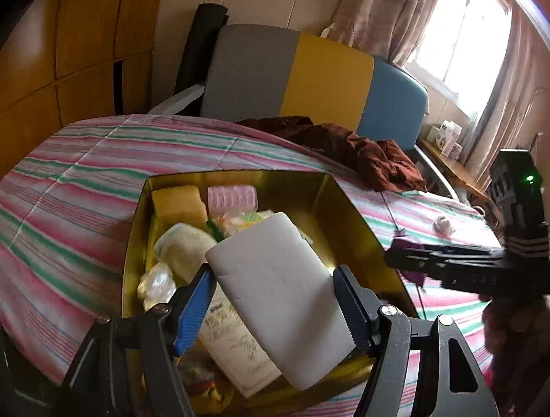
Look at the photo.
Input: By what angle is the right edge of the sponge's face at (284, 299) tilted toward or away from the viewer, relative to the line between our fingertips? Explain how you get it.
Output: Normal (right, down, forward): (0.16, -0.48, -0.86)
Line between the fingertips: (1.00, 0.01, 0.02)
Result: 8° away
